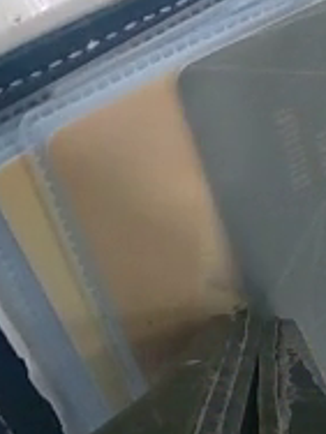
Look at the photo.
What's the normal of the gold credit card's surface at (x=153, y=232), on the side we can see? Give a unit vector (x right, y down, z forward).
x=0.38, y=0.37, z=-0.85
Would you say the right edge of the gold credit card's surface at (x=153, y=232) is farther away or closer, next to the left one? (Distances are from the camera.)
Farther away.
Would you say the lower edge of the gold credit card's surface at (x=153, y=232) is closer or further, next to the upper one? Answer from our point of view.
Further.
